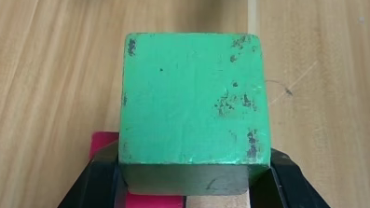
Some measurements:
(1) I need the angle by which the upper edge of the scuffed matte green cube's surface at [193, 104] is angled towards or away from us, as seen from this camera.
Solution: away from us by 24 degrees
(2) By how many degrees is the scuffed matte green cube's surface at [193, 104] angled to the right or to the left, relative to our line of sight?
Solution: to the right by 5 degrees
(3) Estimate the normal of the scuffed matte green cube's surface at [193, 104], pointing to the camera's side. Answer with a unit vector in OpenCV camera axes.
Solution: x=0.05, y=-0.41, z=-0.91
